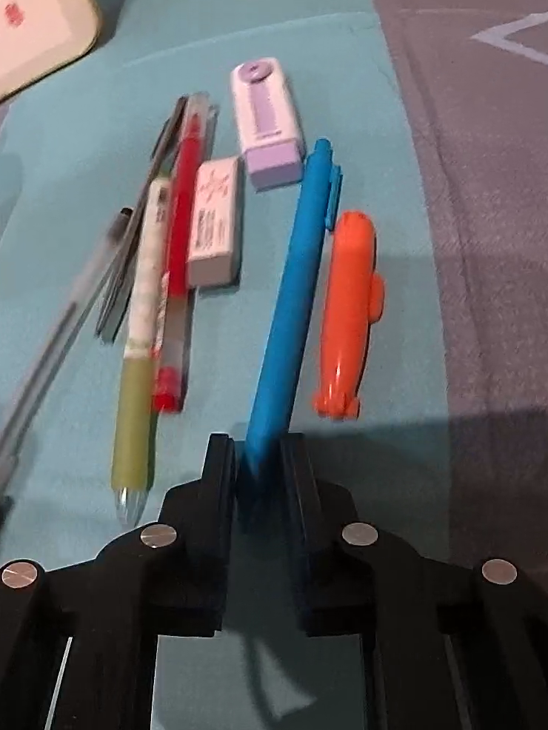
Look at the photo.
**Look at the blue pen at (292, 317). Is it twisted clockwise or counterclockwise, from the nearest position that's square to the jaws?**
Clockwise.

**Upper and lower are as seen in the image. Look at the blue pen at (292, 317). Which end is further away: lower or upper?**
The upper end.

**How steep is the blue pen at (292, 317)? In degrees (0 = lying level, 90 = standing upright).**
1°.

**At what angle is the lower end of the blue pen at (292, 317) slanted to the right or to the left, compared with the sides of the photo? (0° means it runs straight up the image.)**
To the left by 12°.

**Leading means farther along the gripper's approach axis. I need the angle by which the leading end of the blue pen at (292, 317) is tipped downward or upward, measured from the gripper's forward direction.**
Upward by 53°.

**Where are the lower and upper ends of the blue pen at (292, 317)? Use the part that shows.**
(250, 495) and (329, 139)

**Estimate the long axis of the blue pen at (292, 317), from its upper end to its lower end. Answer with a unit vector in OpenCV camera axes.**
(-0.22, 0.93, -0.30)

